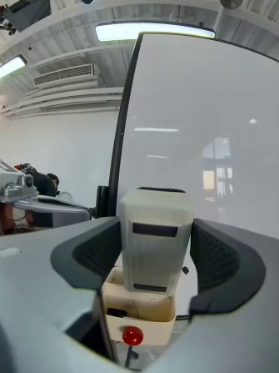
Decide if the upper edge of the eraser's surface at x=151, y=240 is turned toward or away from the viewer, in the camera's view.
Toward.
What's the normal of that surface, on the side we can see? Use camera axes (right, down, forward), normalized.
(-0.18, 0.28, -0.94)
